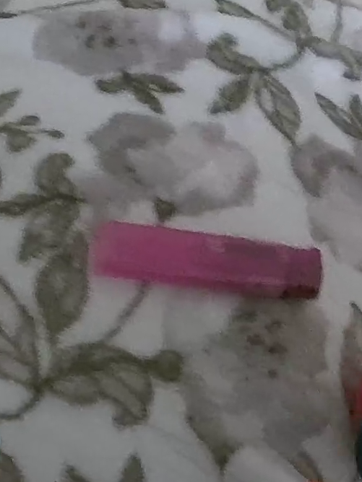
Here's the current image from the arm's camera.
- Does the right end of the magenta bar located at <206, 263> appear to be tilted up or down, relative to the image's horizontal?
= Down
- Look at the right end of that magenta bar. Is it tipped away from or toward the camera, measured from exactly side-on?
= Away from the camera
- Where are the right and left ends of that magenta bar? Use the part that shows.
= <321, 281> and <91, 246>
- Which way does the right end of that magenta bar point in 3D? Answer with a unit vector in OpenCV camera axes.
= [0.98, 0.15, 0.10]
